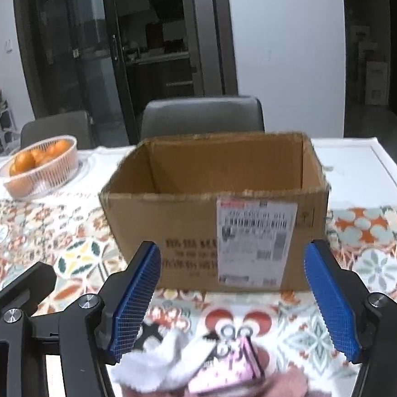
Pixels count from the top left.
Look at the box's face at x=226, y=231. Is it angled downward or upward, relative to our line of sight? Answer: down
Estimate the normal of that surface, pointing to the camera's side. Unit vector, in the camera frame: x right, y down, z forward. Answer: (-0.18, 0.58, -0.79)
